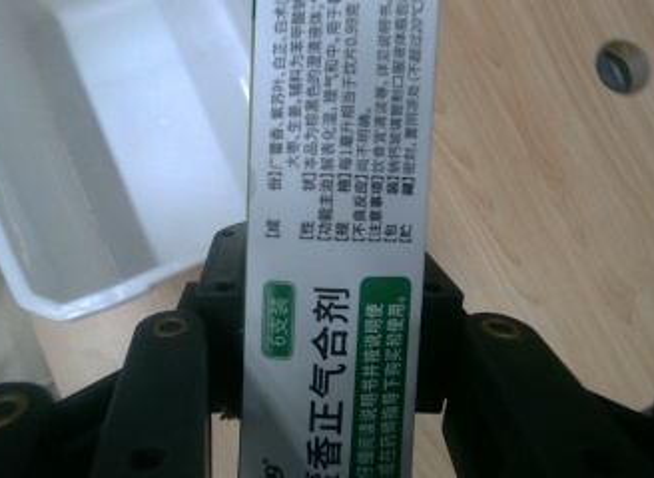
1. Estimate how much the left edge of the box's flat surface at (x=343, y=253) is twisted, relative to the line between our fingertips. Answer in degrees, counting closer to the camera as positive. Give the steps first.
Normal (right, down, forward): x=0.10, y=0.08, z=-0.99
Line between the fingertips: x=0.99, y=0.01, z=0.14
Result: -2
